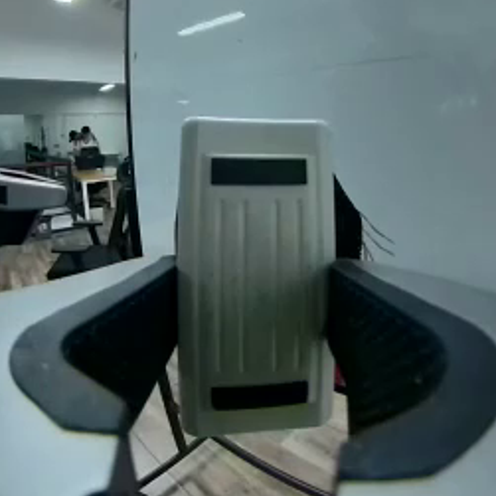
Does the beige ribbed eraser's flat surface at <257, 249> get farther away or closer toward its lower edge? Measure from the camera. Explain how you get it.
Normal (right, down, forward): x=0.14, y=0.26, z=-0.96
Result: farther away
